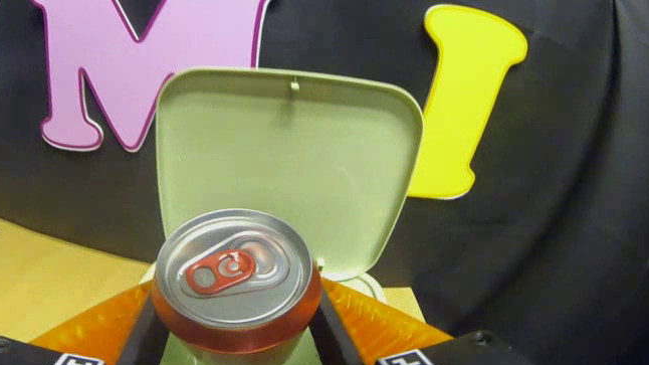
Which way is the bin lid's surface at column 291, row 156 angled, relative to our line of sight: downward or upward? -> Down
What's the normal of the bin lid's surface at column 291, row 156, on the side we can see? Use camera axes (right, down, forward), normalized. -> x=0.07, y=0.44, z=-0.89
